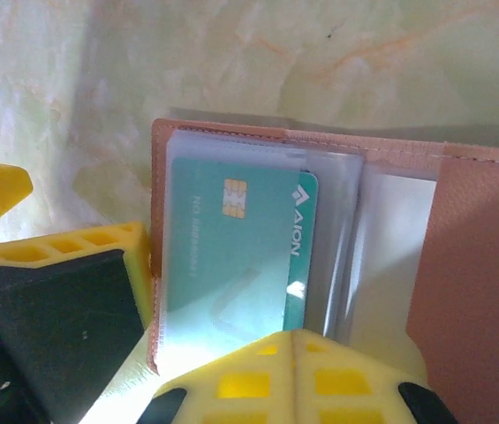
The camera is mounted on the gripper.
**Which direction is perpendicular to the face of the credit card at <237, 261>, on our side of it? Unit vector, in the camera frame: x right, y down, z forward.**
[-0.59, 0.10, -0.80]

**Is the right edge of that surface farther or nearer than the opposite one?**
Nearer

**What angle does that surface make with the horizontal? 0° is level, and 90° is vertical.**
5°

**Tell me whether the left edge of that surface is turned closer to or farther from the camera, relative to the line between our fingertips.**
Farther

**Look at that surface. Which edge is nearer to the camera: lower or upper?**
Upper

